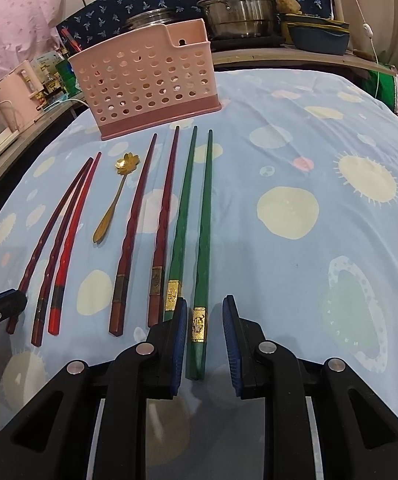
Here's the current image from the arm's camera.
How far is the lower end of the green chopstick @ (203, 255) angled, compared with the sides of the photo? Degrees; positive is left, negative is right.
3
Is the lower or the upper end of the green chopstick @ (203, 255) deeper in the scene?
the upper end
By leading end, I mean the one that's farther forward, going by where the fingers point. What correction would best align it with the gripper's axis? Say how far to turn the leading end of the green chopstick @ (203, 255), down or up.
turn it down by 41 deg
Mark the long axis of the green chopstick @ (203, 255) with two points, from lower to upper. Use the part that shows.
(195, 380) and (210, 130)
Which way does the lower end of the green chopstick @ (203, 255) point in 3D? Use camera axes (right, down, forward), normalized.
(-0.06, 0.81, -0.59)
